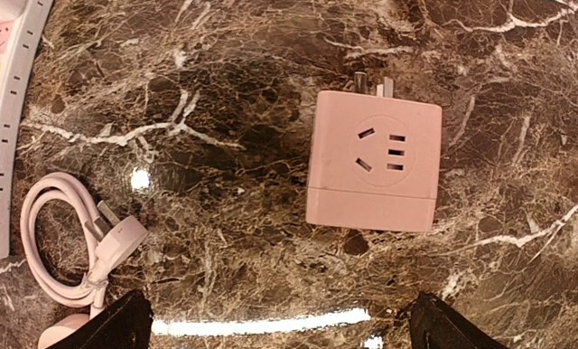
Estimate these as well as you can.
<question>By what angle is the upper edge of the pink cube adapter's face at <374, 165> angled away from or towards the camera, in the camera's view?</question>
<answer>2 degrees away from the camera</answer>
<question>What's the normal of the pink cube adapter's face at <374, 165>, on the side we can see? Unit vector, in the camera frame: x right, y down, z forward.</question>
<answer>x=-0.05, y=-0.01, z=-1.00</answer>
